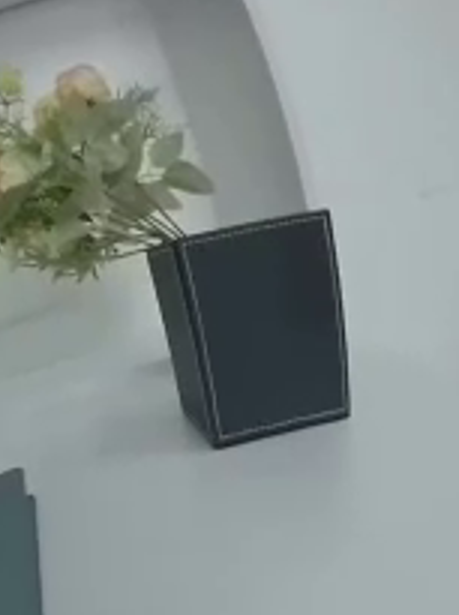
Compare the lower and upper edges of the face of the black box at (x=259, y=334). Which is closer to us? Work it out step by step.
Normal (right, down, forward): (0.33, 0.08, -0.94)
Result: the upper edge

